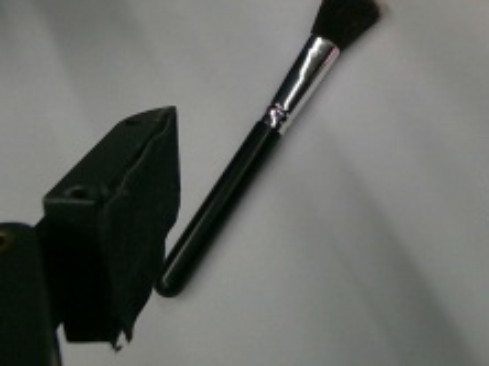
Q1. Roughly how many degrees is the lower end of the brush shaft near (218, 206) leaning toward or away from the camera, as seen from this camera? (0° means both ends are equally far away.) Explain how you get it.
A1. Ends: lower (160, 293); upper (271, 127)
Axis, upper to lower (right, down, forward): x=-0.55, y=0.83, z=-0.08
Result: 1 deg toward the camera

